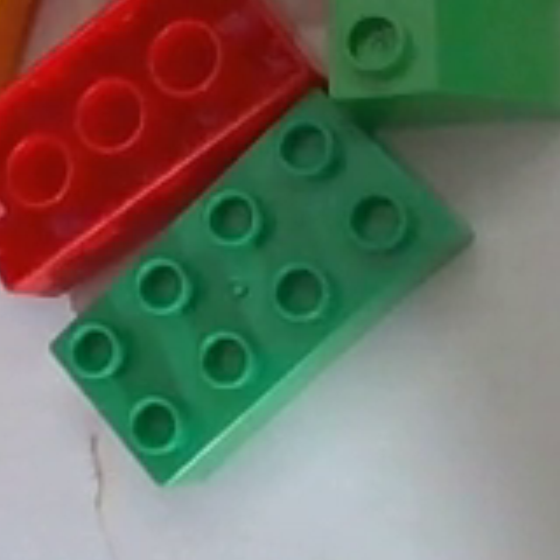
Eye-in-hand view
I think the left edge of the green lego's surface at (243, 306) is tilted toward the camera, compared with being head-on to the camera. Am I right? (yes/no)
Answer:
no
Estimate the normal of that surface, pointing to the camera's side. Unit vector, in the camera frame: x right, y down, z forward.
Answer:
(-0.27, -0.07, -0.96)
